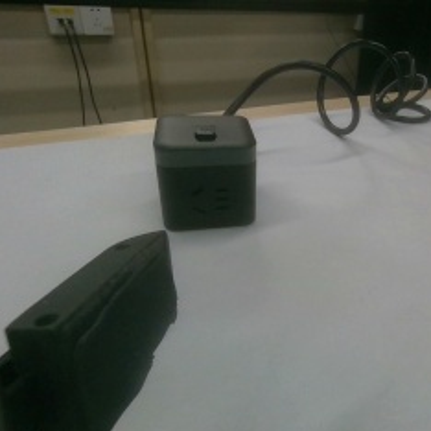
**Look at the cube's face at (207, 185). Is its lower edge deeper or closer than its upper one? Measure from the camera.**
deeper

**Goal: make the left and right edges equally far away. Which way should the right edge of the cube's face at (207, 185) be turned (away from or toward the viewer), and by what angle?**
turn it toward the viewer by 1 deg

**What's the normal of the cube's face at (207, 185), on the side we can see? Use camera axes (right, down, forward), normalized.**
(0.04, 0.51, -0.86)

